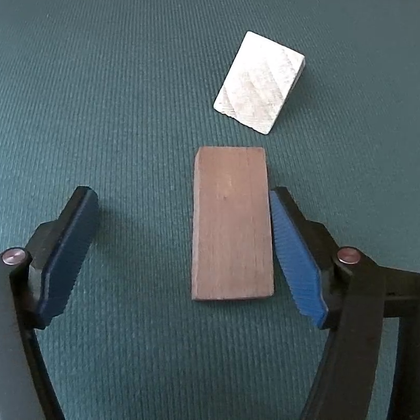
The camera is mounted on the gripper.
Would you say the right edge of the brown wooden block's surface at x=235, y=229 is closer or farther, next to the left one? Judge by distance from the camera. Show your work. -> Normal (right, down, forward): (0.09, -0.31, -0.95)
Result: Farther
